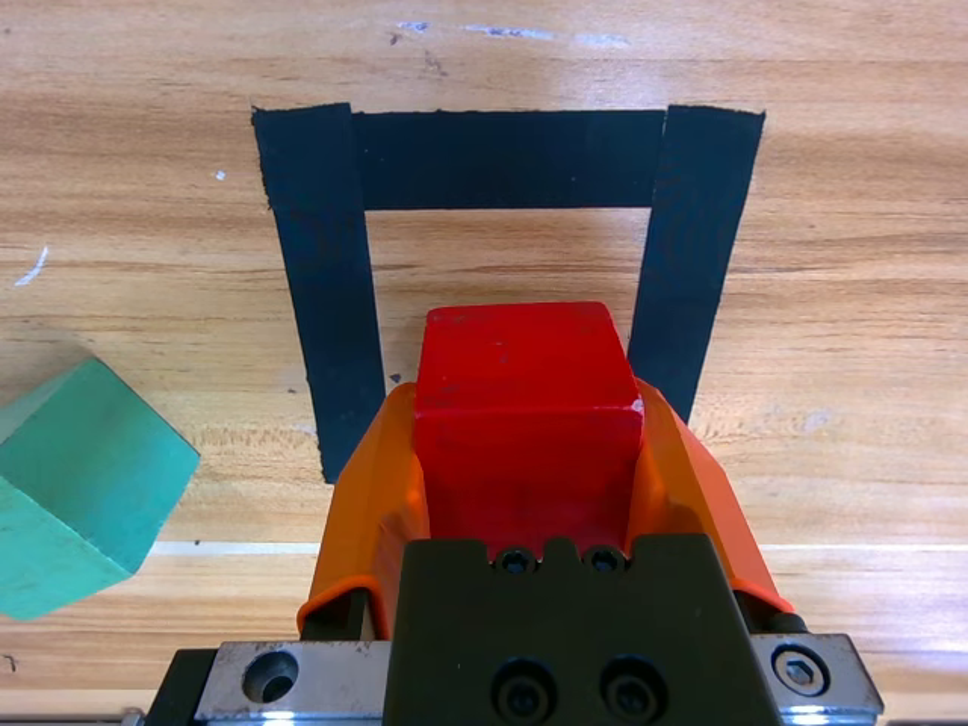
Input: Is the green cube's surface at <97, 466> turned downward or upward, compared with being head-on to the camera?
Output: Upward.
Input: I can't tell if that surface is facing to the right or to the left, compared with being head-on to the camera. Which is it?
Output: To the right.
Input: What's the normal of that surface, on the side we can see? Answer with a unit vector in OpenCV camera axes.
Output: (0.88, -0.40, -0.27)
